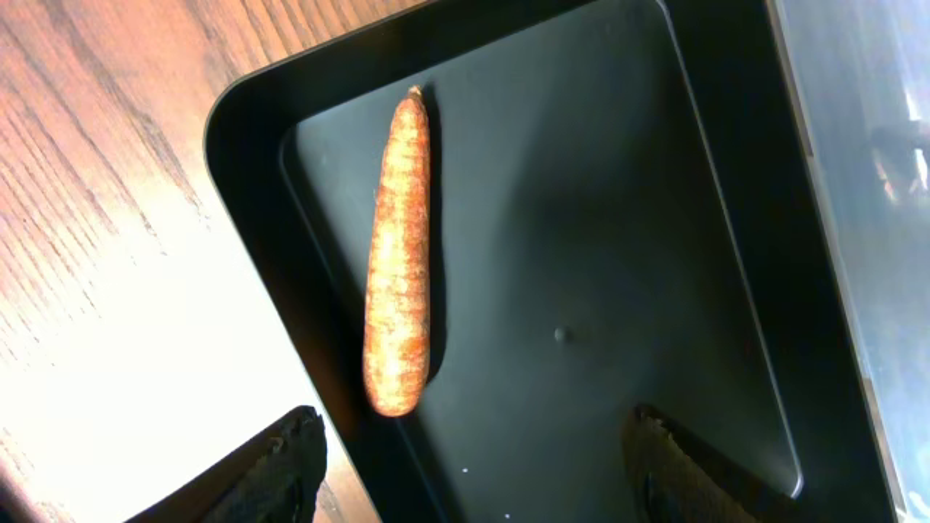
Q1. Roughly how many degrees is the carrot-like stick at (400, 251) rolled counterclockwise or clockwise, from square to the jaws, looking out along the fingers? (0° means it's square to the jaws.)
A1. clockwise by 3°

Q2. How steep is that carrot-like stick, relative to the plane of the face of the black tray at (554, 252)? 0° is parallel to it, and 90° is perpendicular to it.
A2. 6°

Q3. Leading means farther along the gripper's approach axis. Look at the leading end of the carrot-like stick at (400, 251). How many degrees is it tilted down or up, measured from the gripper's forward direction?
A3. up by 68°

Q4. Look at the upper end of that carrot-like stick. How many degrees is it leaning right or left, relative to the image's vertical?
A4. right by 3°

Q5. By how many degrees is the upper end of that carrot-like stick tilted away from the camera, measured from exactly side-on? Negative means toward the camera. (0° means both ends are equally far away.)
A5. -3

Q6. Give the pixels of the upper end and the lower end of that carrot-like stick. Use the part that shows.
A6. (408, 85) and (393, 416)

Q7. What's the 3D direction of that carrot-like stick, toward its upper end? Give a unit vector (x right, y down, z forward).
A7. (0.06, -1.00, -0.06)

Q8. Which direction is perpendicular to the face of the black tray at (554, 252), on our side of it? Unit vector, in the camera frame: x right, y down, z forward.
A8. (0.02, 0.17, -0.99)

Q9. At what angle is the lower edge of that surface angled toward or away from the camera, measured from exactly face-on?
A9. away by 9°

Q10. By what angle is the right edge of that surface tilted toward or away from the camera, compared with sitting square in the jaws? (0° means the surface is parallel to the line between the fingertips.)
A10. away by 2°

